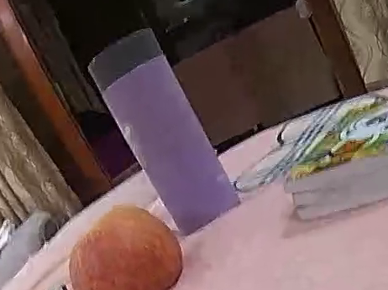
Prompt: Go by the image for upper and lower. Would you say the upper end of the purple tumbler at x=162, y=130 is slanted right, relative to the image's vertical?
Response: No.

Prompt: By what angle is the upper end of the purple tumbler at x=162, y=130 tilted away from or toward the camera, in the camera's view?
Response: Toward the camera by 5°.

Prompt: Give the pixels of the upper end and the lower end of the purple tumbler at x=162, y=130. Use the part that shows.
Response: x=118, y=40 and x=211, y=221

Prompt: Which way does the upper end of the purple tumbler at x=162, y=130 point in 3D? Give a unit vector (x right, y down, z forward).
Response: [-0.47, -0.87, -0.14]

